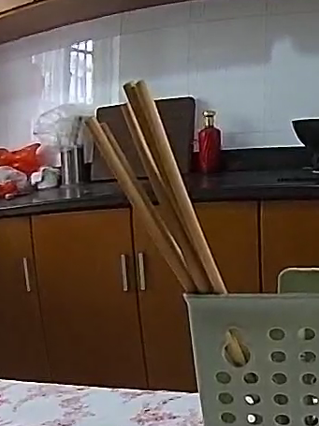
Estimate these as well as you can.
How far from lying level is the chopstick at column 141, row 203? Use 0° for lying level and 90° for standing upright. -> 62 degrees
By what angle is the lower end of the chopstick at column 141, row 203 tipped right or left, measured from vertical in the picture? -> 30 degrees right
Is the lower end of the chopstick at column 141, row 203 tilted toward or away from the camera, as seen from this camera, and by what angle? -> 7 degrees away from the camera
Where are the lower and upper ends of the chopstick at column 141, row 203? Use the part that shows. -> column 194, row 291 and column 91, row 115
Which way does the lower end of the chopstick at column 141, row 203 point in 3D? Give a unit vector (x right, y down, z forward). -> x=0.52, y=0.84, z=0.16
